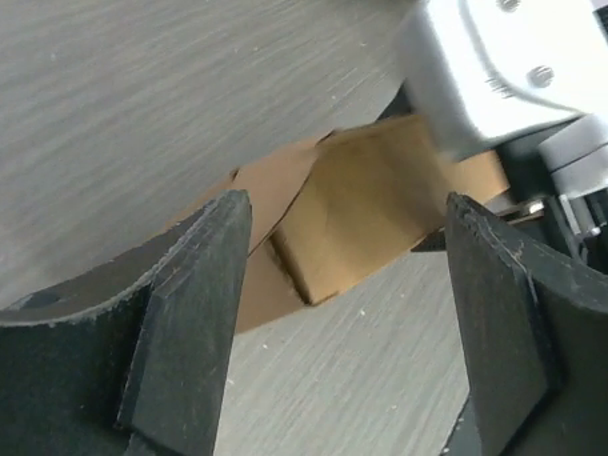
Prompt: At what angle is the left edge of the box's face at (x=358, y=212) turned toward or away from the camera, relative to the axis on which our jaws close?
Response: toward by 40°

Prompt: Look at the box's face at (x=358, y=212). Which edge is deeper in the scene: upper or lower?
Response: upper

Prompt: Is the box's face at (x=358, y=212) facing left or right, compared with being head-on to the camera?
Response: right

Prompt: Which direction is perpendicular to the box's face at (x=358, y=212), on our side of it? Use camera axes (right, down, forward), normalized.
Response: [0.59, -0.28, -0.76]

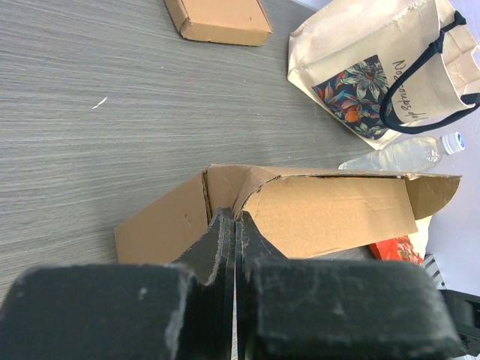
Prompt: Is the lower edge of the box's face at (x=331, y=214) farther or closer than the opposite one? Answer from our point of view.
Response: closer

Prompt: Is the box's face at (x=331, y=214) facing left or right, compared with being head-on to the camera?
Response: right

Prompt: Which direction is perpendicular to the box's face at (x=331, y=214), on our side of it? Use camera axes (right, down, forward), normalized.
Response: [0.58, -0.27, -0.77]

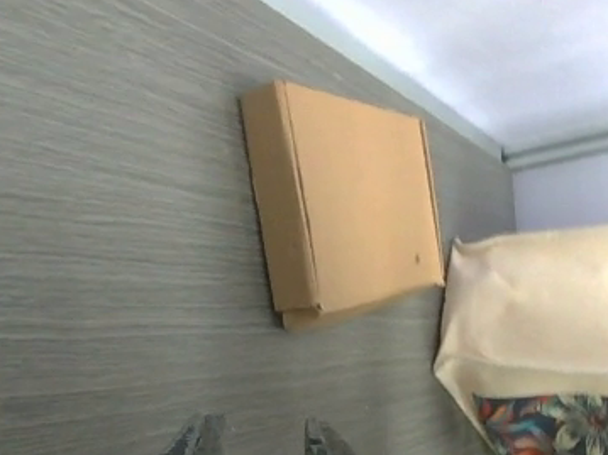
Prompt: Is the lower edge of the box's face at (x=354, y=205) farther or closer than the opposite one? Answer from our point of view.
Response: closer

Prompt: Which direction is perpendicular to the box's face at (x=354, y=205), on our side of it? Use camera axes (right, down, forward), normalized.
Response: [0.82, -0.18, -0.54]

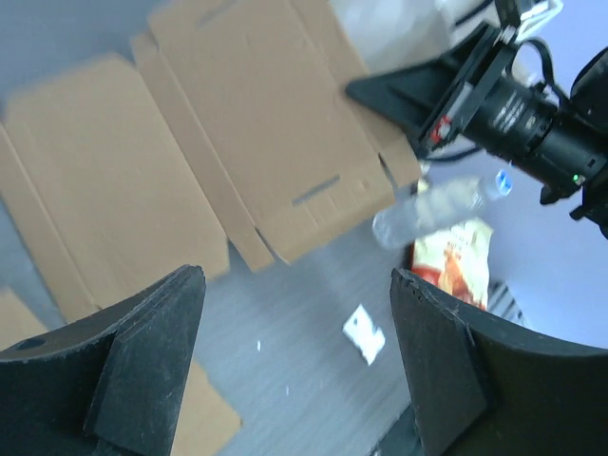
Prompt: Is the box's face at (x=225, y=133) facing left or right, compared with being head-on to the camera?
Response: left

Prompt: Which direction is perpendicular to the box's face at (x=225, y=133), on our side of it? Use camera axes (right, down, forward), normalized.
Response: [-0.13, 0.02, -0.99]

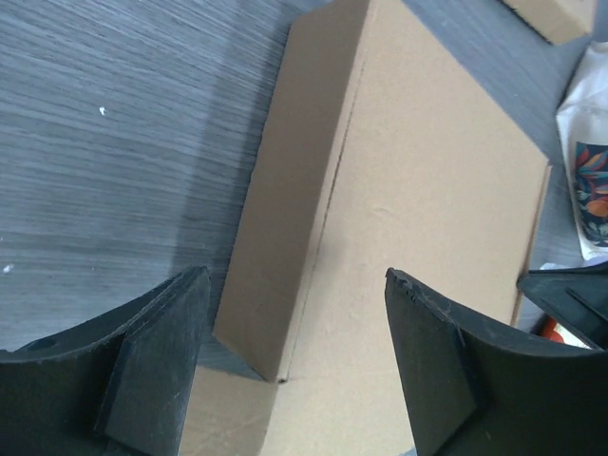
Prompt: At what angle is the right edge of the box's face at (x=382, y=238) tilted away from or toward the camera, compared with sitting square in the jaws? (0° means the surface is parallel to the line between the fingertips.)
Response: away by 39°

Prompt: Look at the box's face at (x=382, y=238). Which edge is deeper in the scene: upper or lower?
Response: lower

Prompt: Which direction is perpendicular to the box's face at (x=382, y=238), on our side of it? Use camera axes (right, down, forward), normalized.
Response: [0.64, 0.13, -0.76]

